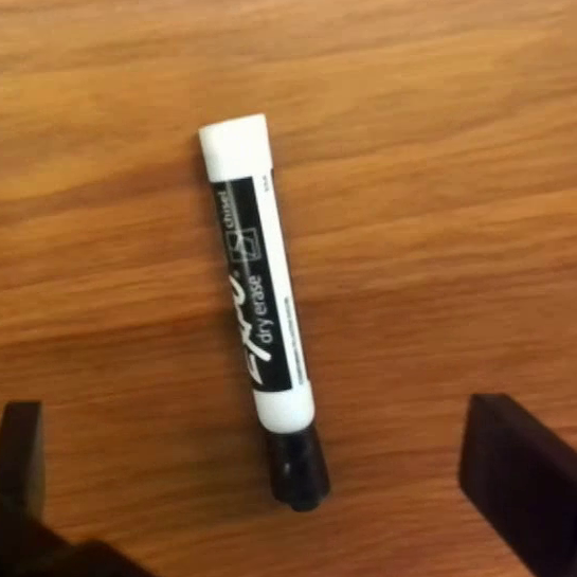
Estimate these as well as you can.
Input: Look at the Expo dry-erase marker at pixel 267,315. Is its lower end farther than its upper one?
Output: Yes.
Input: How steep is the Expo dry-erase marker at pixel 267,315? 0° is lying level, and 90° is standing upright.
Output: 2 degrees.
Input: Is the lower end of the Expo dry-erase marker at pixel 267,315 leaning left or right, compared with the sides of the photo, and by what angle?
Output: Right by 11 degrees.
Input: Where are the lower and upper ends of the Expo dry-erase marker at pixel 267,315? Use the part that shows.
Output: 306,512 and 229,120
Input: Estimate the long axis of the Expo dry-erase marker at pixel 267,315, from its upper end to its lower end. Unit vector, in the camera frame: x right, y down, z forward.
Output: (0.18, 0.95, 0.26)
